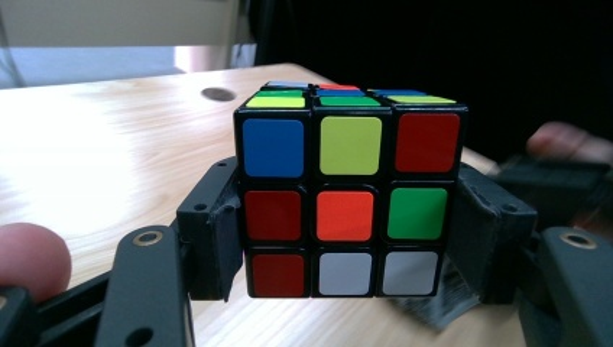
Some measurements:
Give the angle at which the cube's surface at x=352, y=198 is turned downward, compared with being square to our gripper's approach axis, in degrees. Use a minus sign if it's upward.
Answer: 1
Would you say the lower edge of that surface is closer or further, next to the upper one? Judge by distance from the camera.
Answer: Further.
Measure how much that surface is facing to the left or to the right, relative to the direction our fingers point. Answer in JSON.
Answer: {"direction": "left", "degrees": 2}
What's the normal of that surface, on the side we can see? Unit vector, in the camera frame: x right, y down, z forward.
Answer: [-0.03, 0.32, -0.95]
